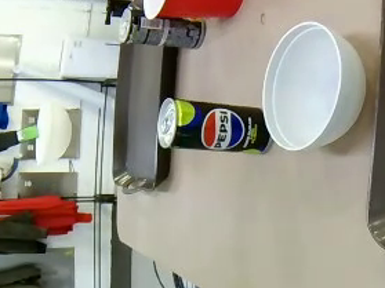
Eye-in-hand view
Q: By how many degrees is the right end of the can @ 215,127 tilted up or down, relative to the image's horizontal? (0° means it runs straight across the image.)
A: 6 degrees down.
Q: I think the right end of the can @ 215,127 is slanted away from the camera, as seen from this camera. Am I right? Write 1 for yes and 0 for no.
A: 1
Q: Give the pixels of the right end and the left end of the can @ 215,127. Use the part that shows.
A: 272,134 and 158,122
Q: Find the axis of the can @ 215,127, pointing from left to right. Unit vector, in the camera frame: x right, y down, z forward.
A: [0.93, 0.08, 0.35]
